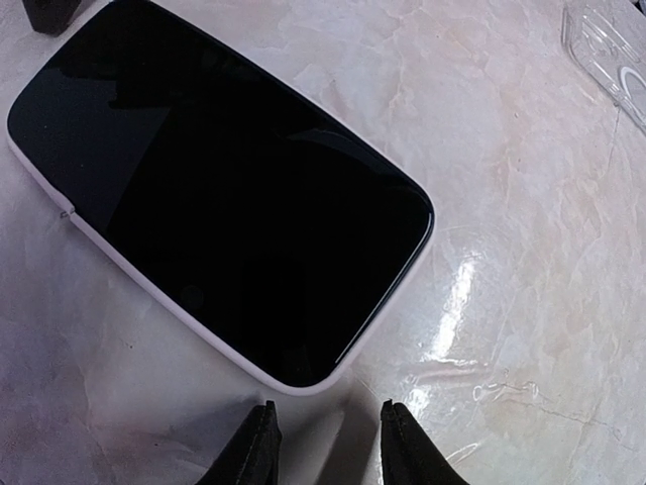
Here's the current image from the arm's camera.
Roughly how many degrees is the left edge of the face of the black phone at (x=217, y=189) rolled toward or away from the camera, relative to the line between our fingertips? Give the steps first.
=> Normal (right, down, forward): x=0.11, y=-0.17, z=-0.98
Line between the fingertips: x=1.00, y=-0.02, z=-0.01
Result: Toward by 7°.
